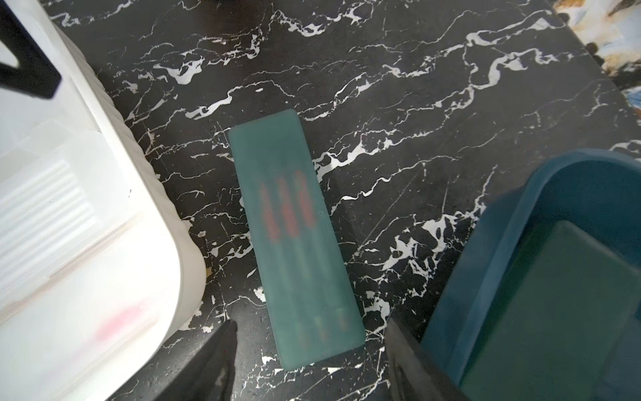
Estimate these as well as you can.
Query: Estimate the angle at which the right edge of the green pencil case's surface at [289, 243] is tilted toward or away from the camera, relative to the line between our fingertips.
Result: toward the camera by 1°
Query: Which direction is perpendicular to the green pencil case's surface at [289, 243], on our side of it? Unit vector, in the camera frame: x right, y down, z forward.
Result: [0.01, -0.22, -0.98]
